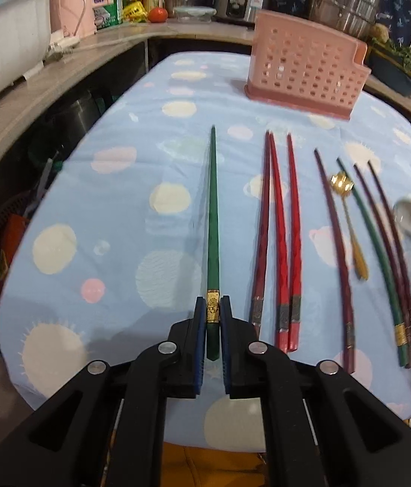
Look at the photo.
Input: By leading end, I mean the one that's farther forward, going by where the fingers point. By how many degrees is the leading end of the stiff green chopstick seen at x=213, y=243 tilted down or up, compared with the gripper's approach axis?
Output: Up by 37 degrees.
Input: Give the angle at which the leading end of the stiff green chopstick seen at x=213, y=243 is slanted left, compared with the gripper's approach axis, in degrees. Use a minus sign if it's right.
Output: 0
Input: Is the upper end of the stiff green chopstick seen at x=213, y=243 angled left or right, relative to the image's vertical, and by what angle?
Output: 0 degrees.
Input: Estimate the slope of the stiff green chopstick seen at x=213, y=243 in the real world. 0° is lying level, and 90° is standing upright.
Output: 10 degrees.
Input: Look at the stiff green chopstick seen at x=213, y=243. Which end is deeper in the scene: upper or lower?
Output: Upper.
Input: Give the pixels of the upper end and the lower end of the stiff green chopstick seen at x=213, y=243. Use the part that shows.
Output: x=212, y=126 and x=214, y=360
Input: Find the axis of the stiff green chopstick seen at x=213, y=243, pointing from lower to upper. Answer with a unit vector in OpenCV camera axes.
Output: (0.02, -0.79, 0.62)
